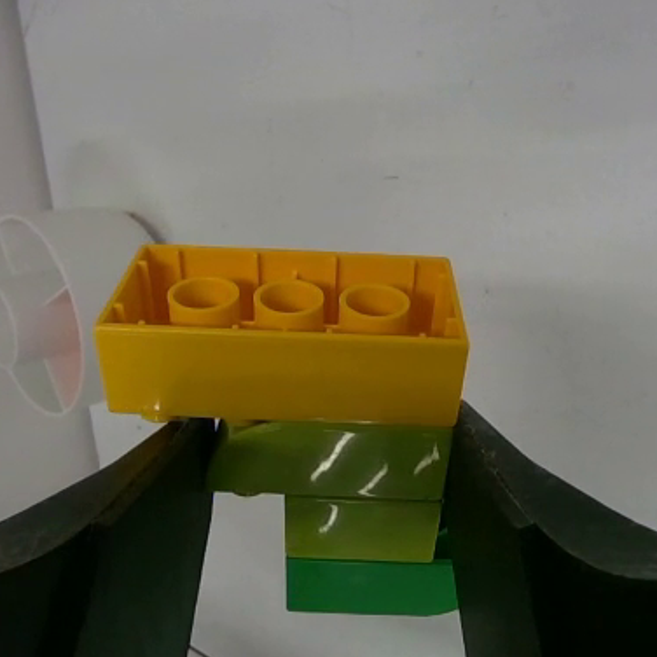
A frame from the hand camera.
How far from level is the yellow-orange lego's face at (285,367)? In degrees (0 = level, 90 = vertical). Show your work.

Normal (right, down, forward): [-0.03, 0.53, -0.85]
Up: [-0.67, 0.23, -0.70]
Result: 43 degrees

